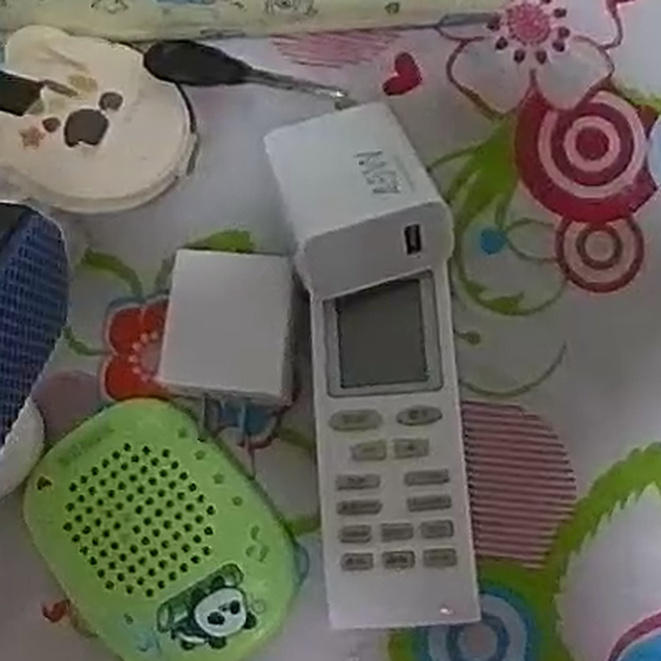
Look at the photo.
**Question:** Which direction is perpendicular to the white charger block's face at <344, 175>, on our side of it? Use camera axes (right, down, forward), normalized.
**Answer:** [-0.18, -0.64, -0.74]

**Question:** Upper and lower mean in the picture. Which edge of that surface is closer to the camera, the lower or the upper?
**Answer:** lower

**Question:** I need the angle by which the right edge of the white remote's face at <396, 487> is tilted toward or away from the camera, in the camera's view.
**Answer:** 6° toward

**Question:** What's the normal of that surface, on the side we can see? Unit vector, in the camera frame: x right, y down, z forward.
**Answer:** [-0.16, -0.25, -0.96]

